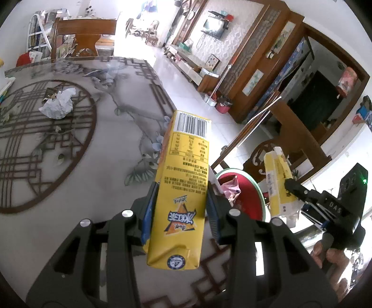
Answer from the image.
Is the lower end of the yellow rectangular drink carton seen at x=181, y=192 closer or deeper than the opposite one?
Closer.
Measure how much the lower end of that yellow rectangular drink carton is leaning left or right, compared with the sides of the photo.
7° left.
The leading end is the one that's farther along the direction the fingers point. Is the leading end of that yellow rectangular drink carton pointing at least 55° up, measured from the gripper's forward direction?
No.
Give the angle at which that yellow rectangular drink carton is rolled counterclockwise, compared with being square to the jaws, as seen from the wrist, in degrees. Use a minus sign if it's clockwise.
-9
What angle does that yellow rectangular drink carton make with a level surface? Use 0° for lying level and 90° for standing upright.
15°.
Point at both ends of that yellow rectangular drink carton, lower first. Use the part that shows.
x=171, y=270 and x=190, y=112
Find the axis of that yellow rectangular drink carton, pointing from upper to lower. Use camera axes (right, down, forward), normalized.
[-0.10, 0.89, -0.44]
